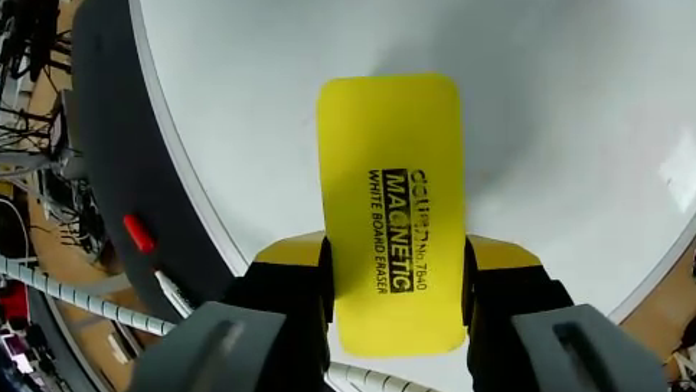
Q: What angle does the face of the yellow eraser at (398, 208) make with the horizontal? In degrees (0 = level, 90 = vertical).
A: 7 degrees.
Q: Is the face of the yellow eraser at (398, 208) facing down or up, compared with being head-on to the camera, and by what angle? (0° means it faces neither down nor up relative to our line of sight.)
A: 11 degrees down.
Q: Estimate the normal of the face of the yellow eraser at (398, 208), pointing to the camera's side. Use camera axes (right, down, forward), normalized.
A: (-0.15, 0.16, -0.98)
